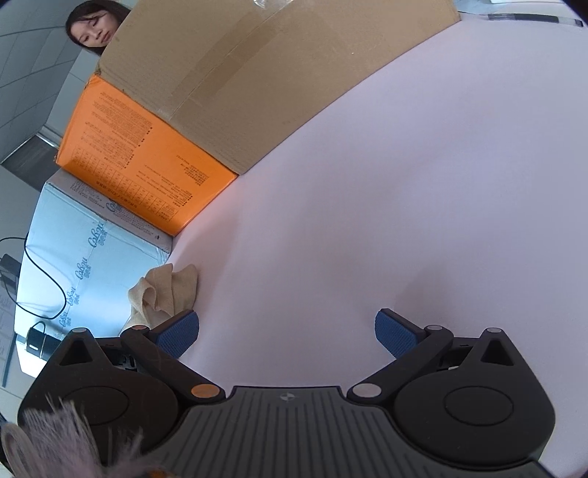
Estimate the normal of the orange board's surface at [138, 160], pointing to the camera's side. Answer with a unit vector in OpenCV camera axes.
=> [0.07, 0.74, -0.67]
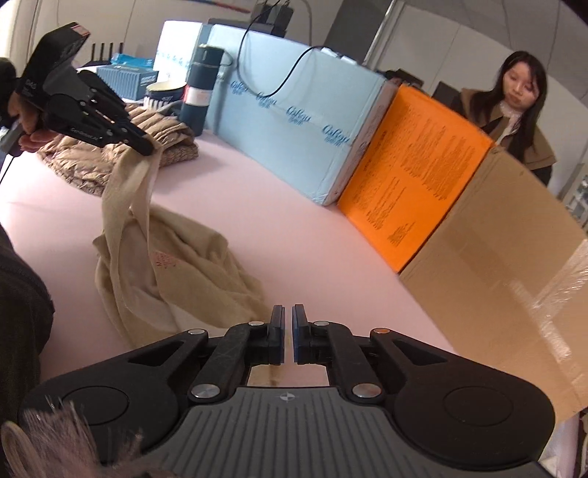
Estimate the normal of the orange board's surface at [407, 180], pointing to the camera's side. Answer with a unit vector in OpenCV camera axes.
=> [-0.79, 0.09, -0.61]
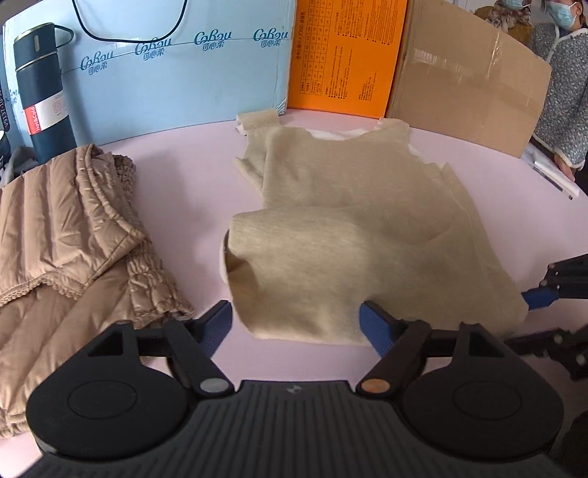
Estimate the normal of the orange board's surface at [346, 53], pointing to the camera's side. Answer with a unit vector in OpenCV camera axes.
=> [0.00, 0.69, -0.72]
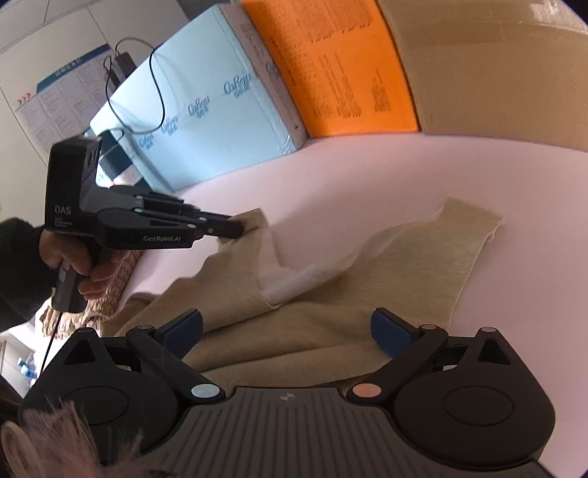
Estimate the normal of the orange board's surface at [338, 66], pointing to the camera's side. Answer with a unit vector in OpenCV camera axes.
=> [-0.59, 0.68, -0.43]
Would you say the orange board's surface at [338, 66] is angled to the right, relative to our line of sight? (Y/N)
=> N
